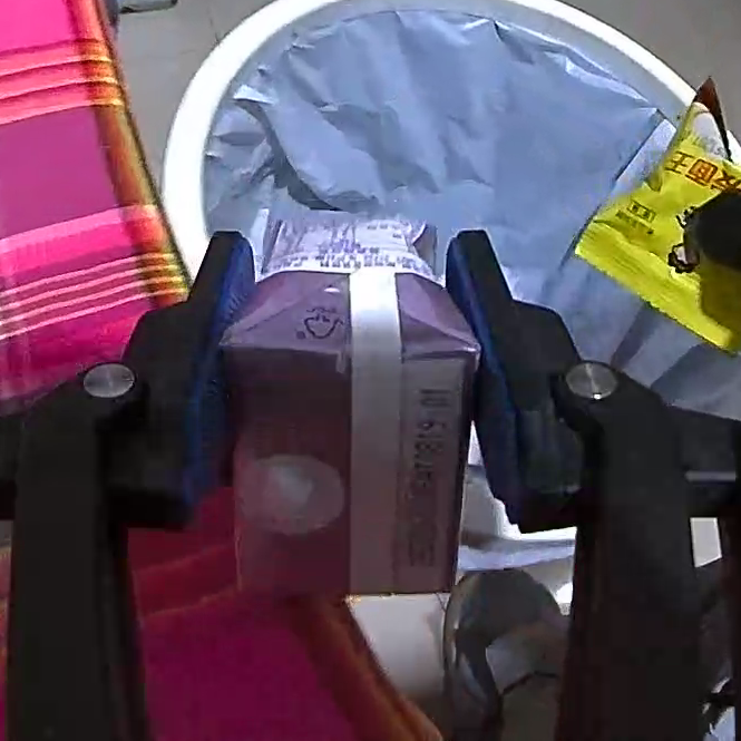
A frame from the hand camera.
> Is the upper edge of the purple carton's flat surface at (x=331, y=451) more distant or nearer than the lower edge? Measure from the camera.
Nearer
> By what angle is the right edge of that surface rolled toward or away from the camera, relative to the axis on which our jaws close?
Toward by 4°
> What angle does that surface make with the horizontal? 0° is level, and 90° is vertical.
49°
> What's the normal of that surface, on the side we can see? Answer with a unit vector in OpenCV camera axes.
[-0.03, 0.44, -0.90]
